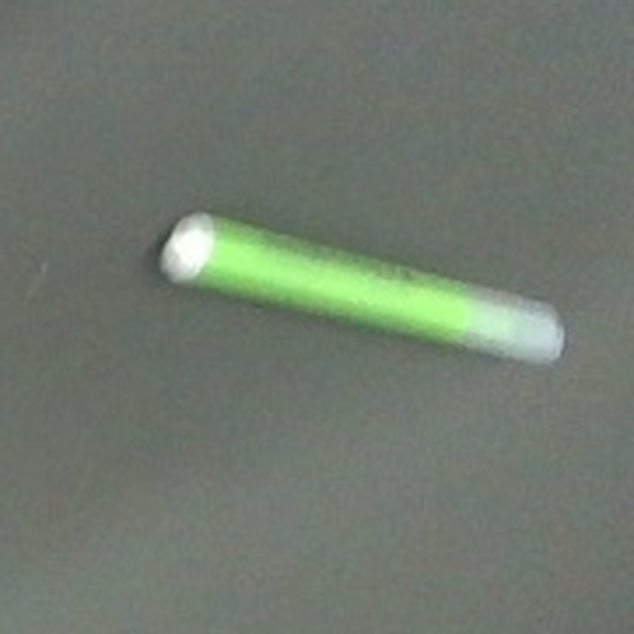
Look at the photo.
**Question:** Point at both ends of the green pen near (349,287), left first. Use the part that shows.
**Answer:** (164,240) and (563,341)

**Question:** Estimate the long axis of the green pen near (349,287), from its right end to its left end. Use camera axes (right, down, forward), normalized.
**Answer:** [-0.74, -0.17, -0.65]

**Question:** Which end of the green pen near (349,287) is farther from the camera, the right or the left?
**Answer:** The right end.

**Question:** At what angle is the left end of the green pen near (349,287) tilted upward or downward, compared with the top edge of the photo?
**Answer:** Upward by 14°.

